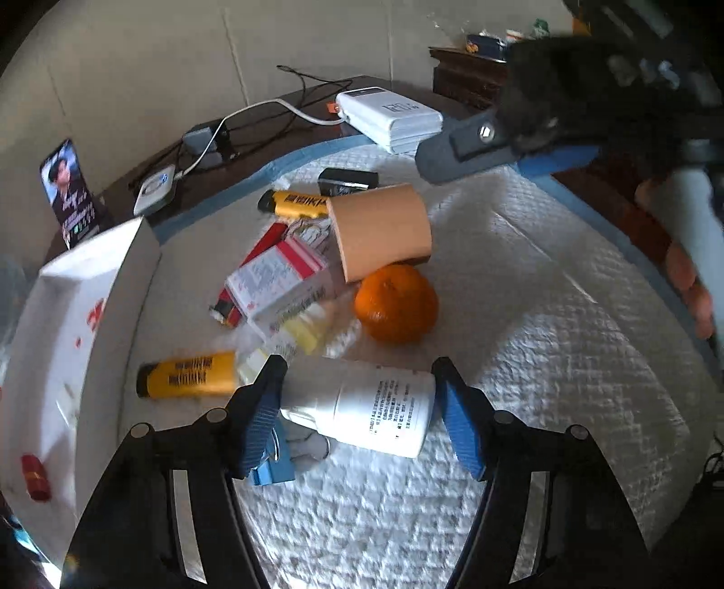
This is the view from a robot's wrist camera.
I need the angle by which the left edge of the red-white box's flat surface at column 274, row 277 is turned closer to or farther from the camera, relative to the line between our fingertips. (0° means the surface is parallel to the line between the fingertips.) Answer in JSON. {"direction": "farther", "degrees": 4}
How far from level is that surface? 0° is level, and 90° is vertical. 3 deg.
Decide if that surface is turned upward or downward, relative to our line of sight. Up.
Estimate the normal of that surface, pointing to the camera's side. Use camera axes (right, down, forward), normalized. (-0.05, -0.53, -0.85)
